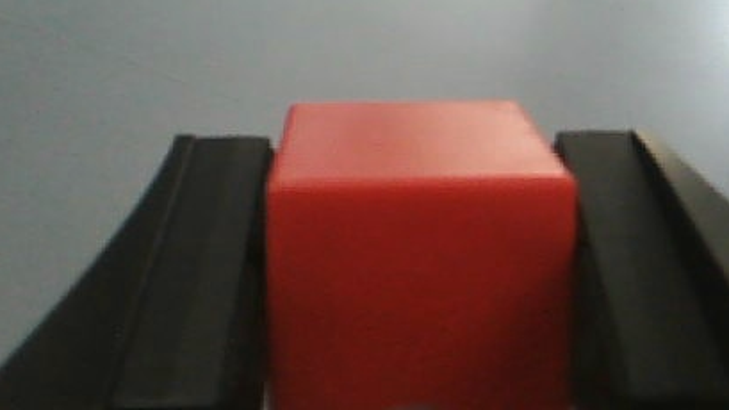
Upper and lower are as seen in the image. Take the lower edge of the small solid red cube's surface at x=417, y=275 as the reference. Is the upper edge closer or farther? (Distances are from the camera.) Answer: closer
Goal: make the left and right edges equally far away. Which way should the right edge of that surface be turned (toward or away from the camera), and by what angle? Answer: turn it toward the camera by 3 degrees
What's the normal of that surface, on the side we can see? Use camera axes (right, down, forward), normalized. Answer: x=0.00, y=0.47, z=-0.88
